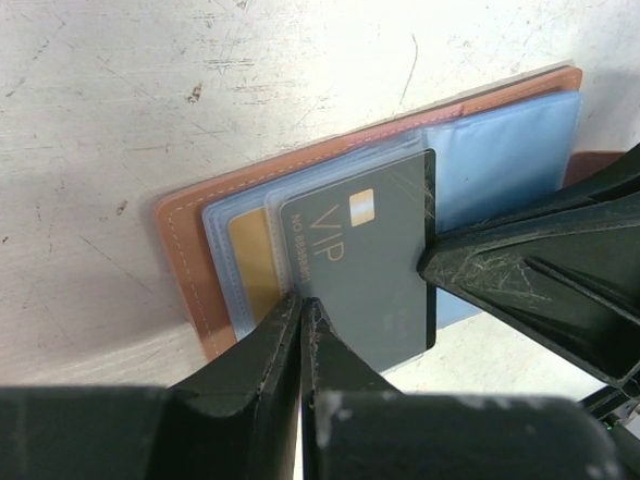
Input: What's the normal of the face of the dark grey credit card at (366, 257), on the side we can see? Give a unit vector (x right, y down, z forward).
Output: x=0.45, y=0.43, z=-0.78
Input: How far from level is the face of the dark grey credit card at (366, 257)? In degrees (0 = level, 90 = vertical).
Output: 6°.
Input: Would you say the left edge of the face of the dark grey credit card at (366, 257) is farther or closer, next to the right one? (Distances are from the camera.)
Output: Closer.
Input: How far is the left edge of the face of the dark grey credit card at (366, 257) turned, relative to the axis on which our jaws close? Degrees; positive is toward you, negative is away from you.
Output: 27
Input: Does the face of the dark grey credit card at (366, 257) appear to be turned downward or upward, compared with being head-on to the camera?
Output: Downward.
